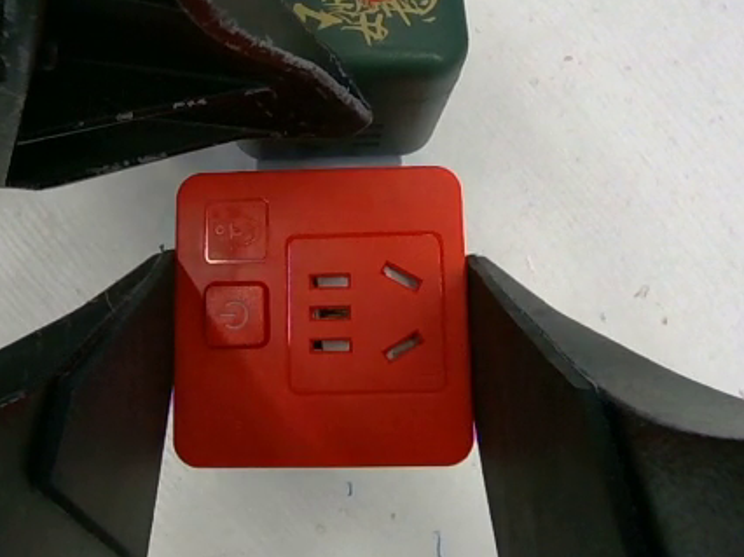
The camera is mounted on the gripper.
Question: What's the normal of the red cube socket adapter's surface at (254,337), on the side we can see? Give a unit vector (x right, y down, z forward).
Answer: [0.03, -0.05, -1.00]

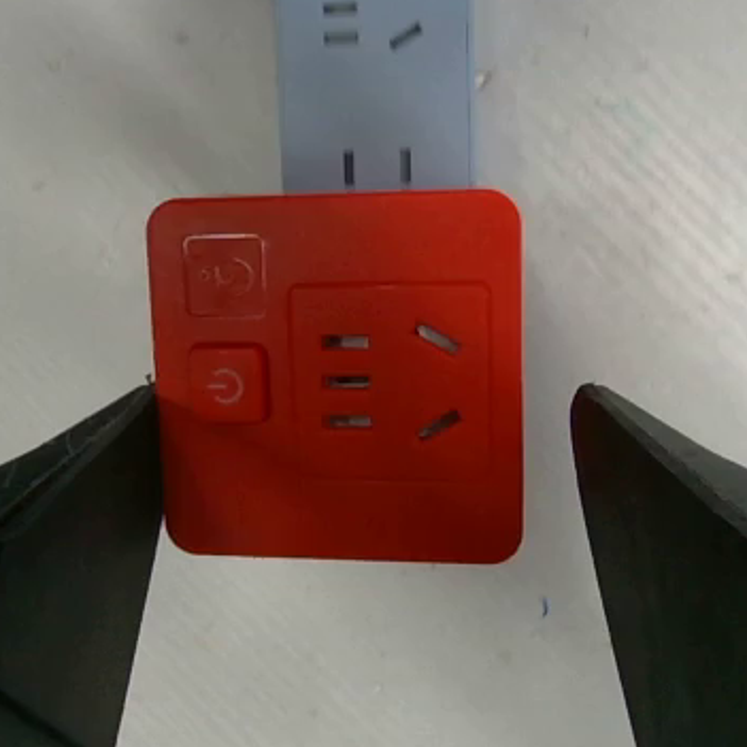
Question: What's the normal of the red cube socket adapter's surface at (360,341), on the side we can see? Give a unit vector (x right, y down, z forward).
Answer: [-0.13, 0.19, -0.97]

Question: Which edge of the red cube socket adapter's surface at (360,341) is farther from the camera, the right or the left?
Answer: The left edge.

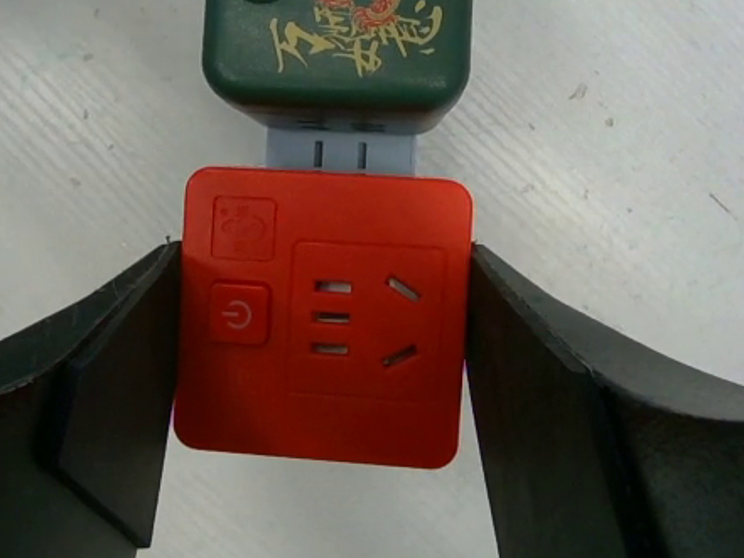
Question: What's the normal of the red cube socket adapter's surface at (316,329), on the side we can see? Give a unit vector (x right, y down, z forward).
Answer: [0.02, 0.08, -1.00]

